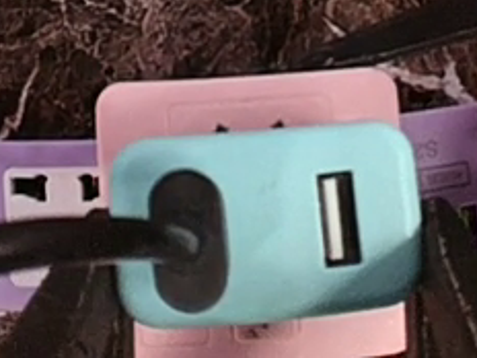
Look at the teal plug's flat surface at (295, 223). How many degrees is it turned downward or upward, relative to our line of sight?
Down by 4°
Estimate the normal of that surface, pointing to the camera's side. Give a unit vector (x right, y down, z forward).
(0.07, 0.01, -1.00)
